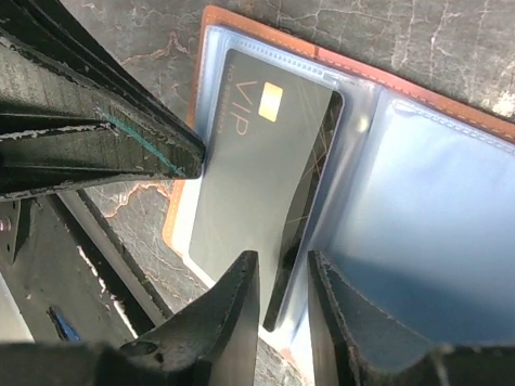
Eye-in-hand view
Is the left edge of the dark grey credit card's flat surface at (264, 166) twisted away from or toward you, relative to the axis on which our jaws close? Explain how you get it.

Normal (right, down, forward): [-0.72, 0.10, -0.69]
Line between the fingertips: [1.00, 0.00, -0.07]
Result: Away from me.

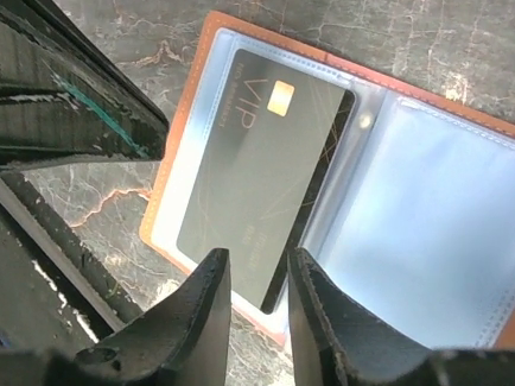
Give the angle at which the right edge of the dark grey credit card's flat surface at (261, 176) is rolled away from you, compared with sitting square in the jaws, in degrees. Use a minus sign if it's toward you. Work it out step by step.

Normal (right, down, forward): [-0.61, 0.04, -0.79]
Line between the fingertips: [1.00, 0.00, -0.02]
Result: -37

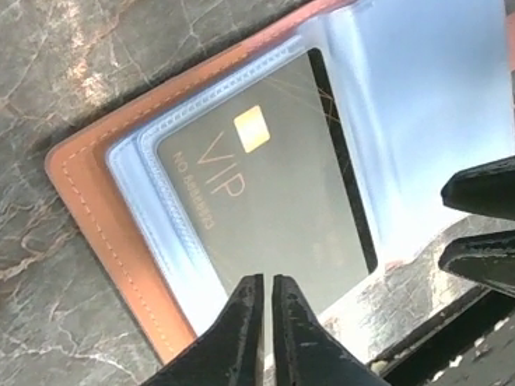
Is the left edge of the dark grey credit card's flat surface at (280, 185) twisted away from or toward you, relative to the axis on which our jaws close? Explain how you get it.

Normal (right, down, forward): [0.53, 0.36, -0.77]
Line between the fingertips: [1.00, 0.00, -0.02]
Result: Toward me.

